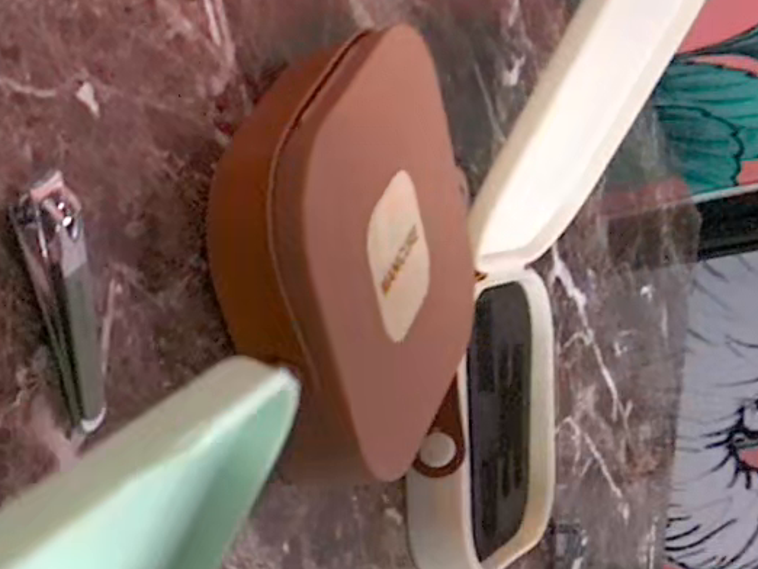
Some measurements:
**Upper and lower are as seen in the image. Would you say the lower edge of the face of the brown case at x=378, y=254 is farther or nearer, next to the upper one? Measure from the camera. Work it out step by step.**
Normal (right, down, forward): (0.92, -0.11, -0.37)
Result: Nearer

